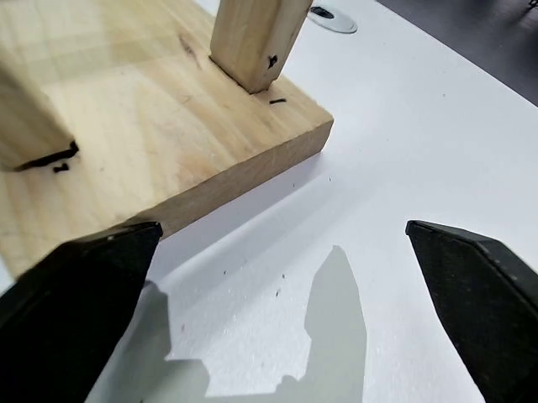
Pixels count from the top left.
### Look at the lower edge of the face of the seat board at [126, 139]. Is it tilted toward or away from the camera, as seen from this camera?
toward

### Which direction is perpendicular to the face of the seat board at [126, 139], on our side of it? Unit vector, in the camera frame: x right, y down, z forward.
[0.29, -0.58, -0.76]

